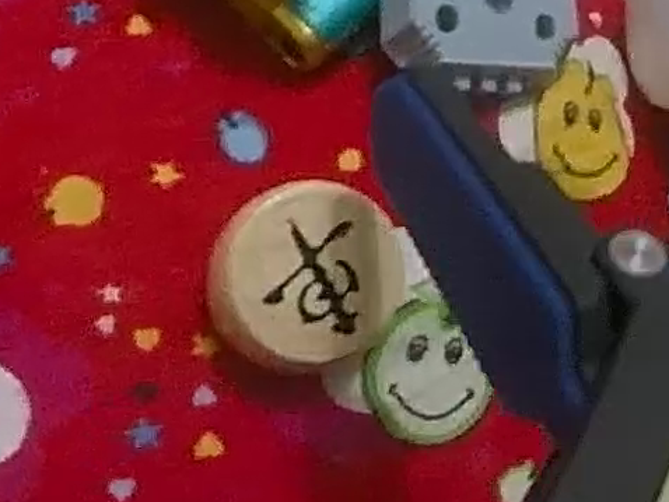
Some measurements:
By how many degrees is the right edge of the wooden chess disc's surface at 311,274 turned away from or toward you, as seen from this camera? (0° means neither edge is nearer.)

20 degrees away

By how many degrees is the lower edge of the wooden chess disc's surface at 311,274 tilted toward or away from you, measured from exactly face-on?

8 degrees toward

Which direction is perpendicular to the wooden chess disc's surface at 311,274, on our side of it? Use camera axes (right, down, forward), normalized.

(0.36, -0.15, -0.92)

